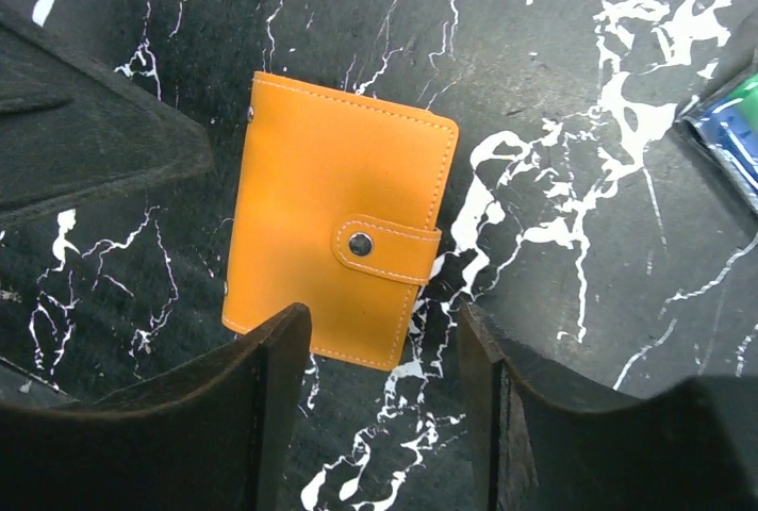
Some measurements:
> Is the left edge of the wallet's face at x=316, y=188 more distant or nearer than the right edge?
More distant.
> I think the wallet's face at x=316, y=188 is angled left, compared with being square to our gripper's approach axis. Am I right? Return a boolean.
True
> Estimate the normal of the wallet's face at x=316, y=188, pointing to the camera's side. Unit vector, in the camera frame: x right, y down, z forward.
(-0.17, 0.23, -0.96)
